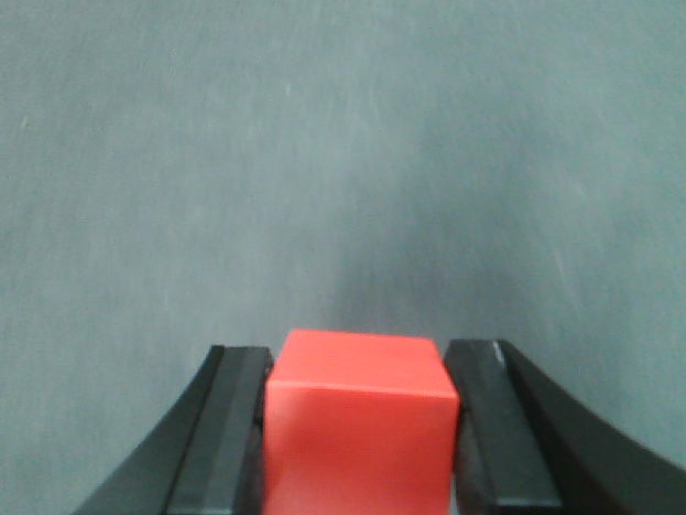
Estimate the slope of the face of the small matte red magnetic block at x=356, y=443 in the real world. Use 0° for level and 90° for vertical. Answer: 26°
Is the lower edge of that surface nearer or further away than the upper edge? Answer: further away
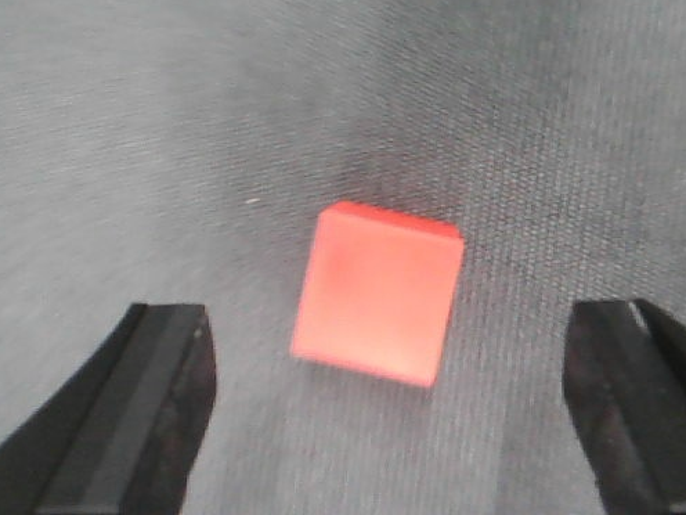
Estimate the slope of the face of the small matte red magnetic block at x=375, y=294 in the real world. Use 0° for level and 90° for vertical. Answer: 5°
